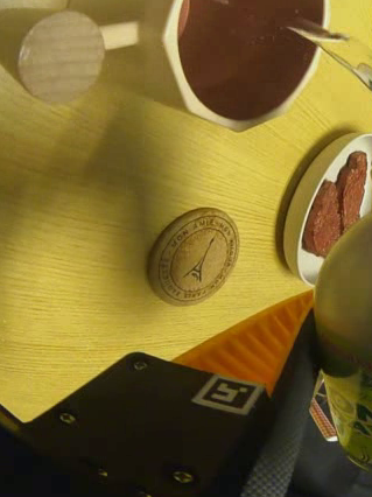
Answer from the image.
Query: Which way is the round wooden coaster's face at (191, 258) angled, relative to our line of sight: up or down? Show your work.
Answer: Normal (right, down, forward): x=0.61, y=0.34, z=-0.72
Result: down
